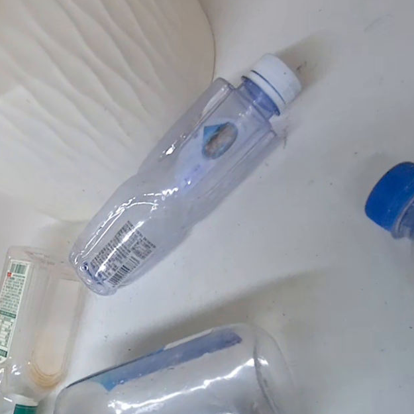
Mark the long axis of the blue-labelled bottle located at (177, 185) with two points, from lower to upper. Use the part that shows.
(83, 281) and (289, 69)
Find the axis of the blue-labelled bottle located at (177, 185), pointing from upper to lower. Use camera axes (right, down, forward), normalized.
[-0.72, 0.69, -0.02]
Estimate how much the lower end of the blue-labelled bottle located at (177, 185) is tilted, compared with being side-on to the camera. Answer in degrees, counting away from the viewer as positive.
0
